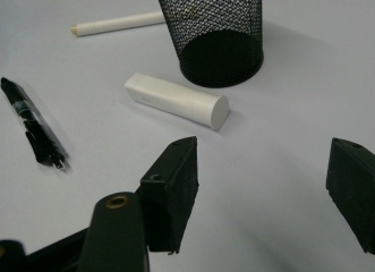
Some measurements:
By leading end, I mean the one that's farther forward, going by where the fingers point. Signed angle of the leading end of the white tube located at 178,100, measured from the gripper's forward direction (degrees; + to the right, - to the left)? -63
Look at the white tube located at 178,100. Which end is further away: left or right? left
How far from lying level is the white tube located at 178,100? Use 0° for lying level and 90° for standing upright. 3 deg
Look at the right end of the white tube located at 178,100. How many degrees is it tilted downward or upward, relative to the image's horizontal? down by 18 deg
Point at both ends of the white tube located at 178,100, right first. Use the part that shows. 227,116 and 125,83
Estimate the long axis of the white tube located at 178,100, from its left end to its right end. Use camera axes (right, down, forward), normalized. [0.79, 0.31, -0.54]
